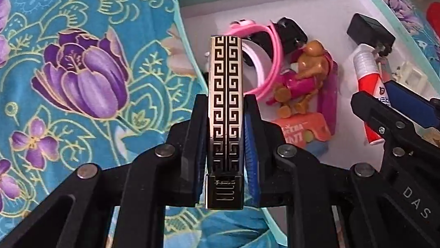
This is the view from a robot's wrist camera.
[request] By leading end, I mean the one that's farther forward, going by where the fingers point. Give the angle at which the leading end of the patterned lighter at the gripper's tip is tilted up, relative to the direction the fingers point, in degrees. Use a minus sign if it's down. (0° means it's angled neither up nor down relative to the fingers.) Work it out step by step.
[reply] Ends: upper column 226, row 35; lower column 223, row 209
Axis, lower to upper (right, down, forward): x=0.02, y=-1.00, z=0.05
Fingers: x=0.00, y=-0.58, z=0.82
Result: 52
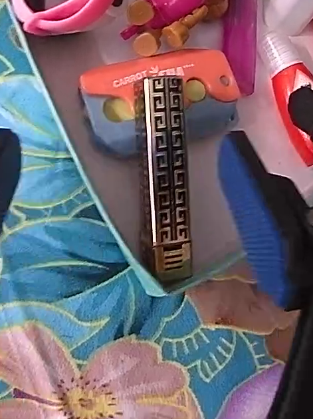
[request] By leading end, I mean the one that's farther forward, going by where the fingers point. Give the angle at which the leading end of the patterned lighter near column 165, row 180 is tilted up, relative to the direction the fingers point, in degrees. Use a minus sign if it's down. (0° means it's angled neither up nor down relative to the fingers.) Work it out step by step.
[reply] Ends: upper column 163, row 74; lower column 165, row 285
Axis, lower to upper (right, down, forward): x=-0.01, y=-0.97, z=-0.23
Fingers: x=-0.10, y=-0.65, z=0.75
Result: 62
